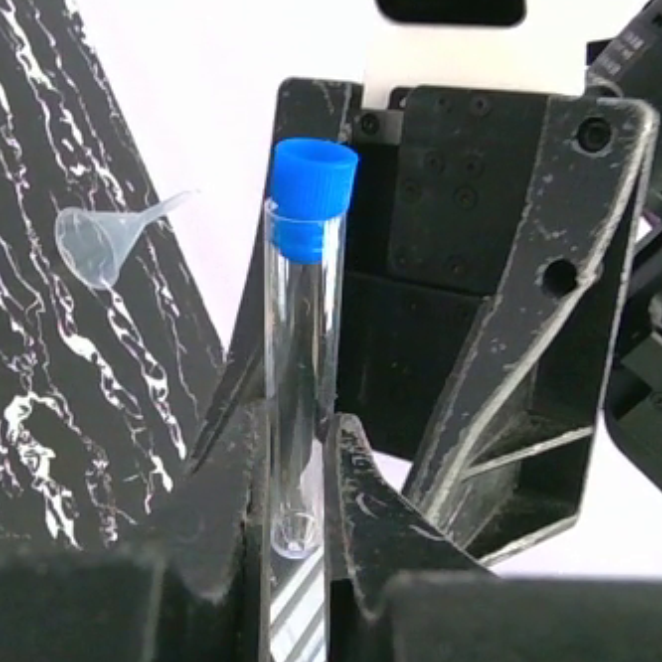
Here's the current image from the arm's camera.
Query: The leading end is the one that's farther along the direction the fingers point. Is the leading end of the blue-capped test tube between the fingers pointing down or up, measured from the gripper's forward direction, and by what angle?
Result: 71 degrees up.
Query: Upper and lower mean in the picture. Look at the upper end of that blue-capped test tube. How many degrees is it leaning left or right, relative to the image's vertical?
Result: 2 degrees right.
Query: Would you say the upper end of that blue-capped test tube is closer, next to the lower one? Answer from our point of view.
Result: Yes.
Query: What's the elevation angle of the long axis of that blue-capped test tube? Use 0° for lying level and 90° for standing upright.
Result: 32 degrees.
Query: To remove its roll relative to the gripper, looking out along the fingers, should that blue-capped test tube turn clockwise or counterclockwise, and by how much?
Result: Turn it 1 degree counterclockwise.
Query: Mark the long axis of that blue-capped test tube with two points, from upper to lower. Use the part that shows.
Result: (305,139) and (293,559)
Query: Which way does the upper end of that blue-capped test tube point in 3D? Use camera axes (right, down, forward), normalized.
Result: x=0.05, y=-0.86, z=-0.50
